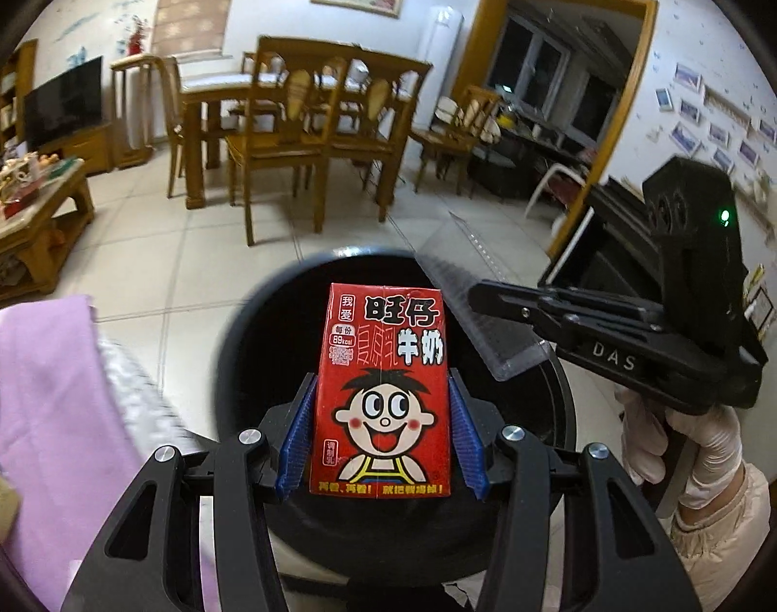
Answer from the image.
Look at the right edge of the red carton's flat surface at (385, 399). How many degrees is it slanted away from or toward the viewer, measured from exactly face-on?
7 deg away

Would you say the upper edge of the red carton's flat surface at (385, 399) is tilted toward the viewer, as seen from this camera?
No

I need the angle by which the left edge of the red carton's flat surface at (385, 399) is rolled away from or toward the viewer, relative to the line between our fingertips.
6 deg toward

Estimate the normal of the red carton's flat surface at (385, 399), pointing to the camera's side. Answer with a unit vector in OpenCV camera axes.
x=0.13, y=-0.51, z=-0.85

